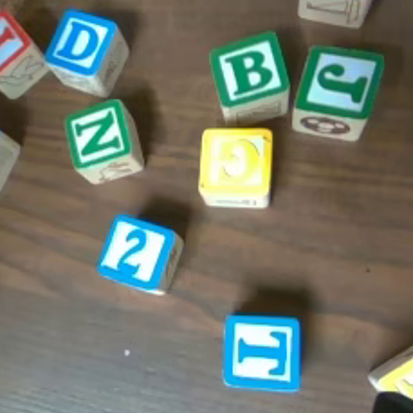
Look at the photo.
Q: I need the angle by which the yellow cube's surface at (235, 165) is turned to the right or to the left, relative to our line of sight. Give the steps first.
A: Normal (right, down, forward): (-0.11, -0.13, -0.98)
Result: 4° left.
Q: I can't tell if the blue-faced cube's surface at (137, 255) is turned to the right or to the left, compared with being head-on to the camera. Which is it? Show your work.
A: Normal (right, down, forward): (-0.10, -0.20, -0.98)
Result: Left.
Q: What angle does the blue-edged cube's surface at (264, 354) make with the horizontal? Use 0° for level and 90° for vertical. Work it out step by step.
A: Normal (right, down, forward): (-0.12, -0.21, -0.97)
Up: (-0.10, -0.20, -0.98)
Result: 1°.
